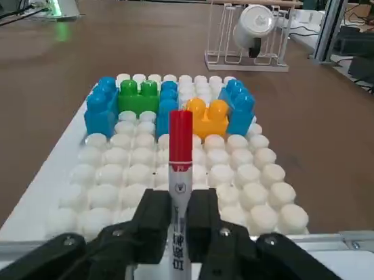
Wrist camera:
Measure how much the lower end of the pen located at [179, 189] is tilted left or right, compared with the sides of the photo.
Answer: 1 degree left
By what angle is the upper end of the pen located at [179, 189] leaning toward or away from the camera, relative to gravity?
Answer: 32 degrees away
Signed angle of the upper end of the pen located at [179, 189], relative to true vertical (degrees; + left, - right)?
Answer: 1
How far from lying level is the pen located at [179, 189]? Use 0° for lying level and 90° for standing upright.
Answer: 58 degrees
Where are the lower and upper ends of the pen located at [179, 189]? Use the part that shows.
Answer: [177, 279] and [181, 110]
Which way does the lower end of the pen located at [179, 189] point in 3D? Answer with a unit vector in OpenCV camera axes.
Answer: x=-0.02, y=1.00, z=0.06
